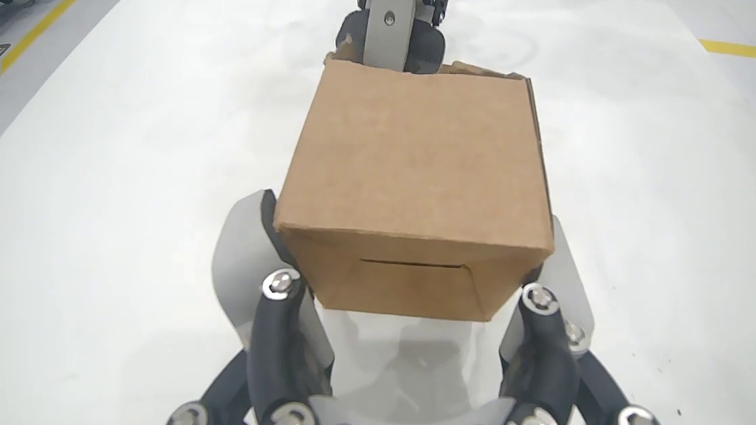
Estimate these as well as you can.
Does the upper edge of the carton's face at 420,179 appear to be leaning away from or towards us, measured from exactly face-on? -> away
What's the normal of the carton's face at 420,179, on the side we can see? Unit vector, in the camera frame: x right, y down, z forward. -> [-0.04, -0.52, -0.85]
